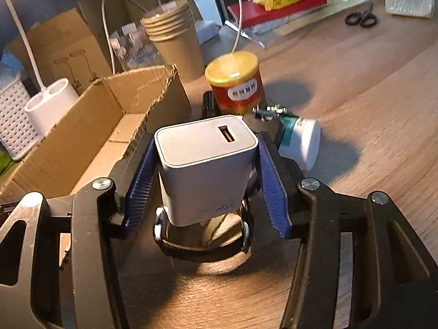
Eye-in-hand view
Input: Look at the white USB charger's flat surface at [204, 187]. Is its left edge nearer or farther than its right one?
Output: nearer
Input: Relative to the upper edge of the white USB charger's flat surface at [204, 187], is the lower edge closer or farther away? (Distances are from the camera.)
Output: farther away
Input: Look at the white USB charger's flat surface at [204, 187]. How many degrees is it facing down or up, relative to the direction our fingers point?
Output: 2° down
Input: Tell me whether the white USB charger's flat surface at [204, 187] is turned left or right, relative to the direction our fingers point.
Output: right
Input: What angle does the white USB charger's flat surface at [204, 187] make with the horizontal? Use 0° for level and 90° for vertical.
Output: 83°
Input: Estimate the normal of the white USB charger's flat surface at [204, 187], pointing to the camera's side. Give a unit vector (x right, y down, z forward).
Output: x=0.33, y=0.60, z=-0.73
